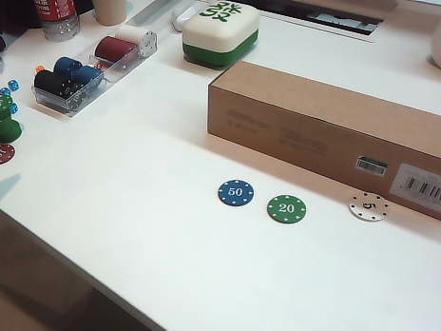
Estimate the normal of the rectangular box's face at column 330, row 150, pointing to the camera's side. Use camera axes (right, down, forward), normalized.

x=-0.54, y=0.52, z=-0.67

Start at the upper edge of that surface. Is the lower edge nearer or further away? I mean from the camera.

further away

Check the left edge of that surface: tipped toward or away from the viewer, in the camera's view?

away from the viewer

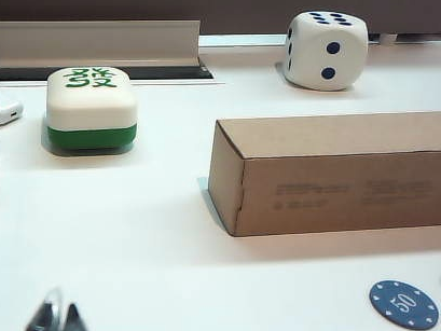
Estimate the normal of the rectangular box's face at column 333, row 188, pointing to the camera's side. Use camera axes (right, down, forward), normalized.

x=0.30, y=0.47, z=-0.83

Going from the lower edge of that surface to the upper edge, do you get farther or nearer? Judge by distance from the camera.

nearer

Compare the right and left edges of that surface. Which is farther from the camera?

the right edge

